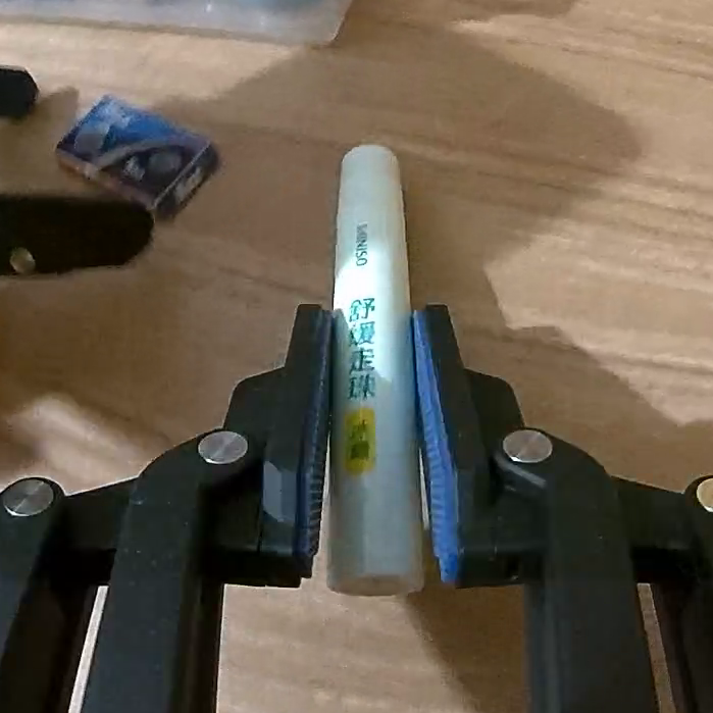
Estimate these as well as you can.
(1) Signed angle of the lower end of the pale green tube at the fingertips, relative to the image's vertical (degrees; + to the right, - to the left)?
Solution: 0
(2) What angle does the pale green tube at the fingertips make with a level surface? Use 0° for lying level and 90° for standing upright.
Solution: 8°
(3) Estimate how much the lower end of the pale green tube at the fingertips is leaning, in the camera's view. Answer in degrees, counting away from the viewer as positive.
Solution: -34
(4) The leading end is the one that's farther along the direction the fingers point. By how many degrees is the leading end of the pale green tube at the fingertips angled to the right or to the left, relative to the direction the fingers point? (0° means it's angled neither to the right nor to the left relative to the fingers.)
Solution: 0°
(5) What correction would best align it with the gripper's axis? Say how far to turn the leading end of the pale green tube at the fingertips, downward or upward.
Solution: turn it 28° downward
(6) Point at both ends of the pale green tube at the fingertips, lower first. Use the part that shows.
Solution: (374, 596) and (370, 145)
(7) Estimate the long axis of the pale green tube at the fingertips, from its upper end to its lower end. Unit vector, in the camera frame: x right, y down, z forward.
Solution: [-0.01, 0.86, -0.51]
